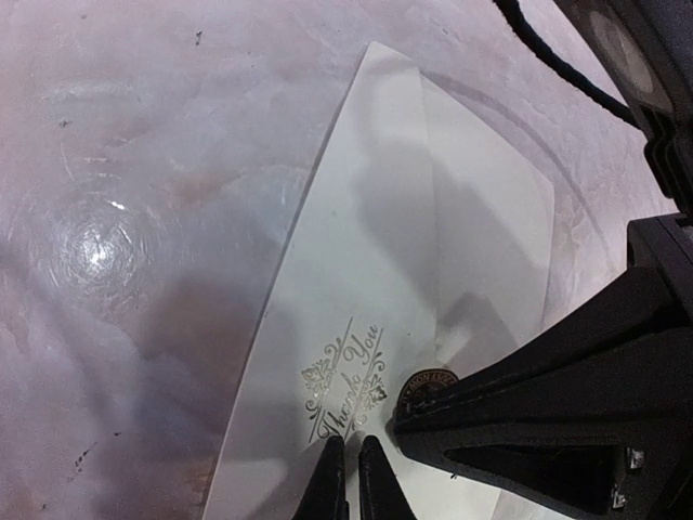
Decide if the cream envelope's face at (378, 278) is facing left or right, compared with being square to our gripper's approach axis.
Right.
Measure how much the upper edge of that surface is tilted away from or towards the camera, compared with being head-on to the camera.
Away by 6°.
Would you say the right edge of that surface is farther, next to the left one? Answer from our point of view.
Yes.
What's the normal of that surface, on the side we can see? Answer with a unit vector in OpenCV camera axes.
[0.47, -0.13, -0.87]
